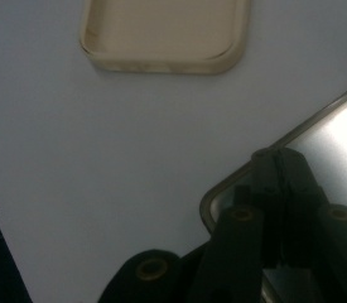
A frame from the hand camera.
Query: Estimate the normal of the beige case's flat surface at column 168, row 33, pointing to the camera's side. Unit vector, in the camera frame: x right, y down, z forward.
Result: x=-0.39, y=-0.16, z=-0.91
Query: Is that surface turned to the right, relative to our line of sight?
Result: No
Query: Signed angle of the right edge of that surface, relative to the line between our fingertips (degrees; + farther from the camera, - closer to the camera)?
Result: -8
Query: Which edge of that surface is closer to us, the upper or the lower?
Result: The lower edge
